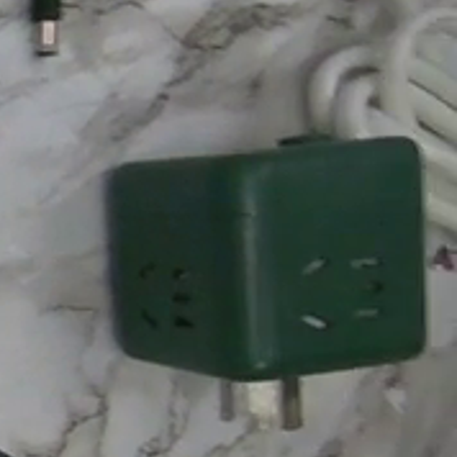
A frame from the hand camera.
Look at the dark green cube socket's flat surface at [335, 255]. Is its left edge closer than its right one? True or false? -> true
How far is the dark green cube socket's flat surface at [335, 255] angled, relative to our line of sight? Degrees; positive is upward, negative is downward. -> -2
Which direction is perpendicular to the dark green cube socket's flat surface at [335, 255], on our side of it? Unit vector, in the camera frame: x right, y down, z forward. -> x=0.57, y=0.00, z=-0.82
